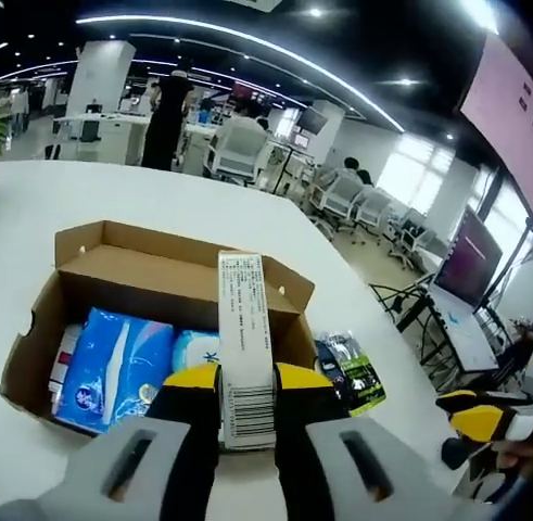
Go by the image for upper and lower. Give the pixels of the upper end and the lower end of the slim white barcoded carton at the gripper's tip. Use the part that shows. (238, 251) and (249, 449)
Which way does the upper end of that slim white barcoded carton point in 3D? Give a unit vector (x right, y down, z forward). (-0.10, -0.85, 0.52)
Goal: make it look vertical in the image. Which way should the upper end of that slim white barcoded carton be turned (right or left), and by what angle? turn it right by 3°
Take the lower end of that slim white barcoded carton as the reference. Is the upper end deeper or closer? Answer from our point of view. deeper
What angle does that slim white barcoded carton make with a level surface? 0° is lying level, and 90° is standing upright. 22°
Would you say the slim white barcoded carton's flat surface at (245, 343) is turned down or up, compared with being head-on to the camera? up
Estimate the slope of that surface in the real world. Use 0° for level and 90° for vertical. 28°
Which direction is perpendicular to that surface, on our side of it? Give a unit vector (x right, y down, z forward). (0.12, -0.53, -0.84)
